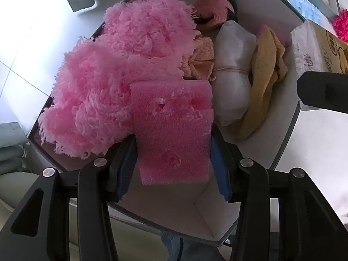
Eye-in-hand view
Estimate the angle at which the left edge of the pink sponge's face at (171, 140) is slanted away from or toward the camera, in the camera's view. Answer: 3° toward
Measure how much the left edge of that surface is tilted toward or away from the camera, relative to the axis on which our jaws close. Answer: 2° toward
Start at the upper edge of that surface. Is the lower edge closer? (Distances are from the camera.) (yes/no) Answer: no
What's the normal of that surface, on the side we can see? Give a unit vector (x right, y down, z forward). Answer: x=0.06, y=0.35, z=-0.94
